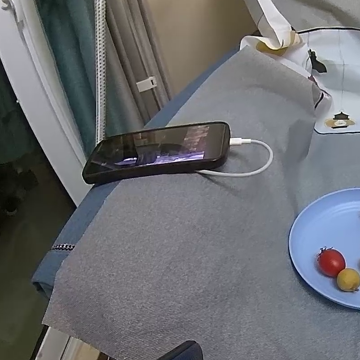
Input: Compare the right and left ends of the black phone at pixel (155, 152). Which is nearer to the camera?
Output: the right end
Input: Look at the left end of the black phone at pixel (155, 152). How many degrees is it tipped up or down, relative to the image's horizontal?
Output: down by 9°
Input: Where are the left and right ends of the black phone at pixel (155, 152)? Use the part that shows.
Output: (80, 166) and (231, 143)
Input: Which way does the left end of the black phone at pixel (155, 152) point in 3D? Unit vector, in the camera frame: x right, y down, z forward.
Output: x=-0.97, y=0.10, z=0.21
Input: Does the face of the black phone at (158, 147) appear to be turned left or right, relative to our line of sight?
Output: left
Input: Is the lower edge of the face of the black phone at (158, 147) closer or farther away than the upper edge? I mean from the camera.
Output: closer
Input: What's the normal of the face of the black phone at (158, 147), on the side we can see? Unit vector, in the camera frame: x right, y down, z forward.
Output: x=-0.21, y=-0.76, z=-0.62
